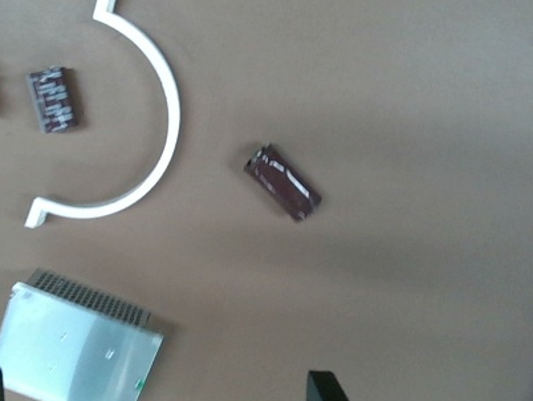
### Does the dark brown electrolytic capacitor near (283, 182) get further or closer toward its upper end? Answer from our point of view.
Closer

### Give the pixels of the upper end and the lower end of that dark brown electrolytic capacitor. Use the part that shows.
(255, 153) and (311, 212)

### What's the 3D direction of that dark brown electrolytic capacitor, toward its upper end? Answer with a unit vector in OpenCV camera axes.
[-0.67, -0.71, -0.21]

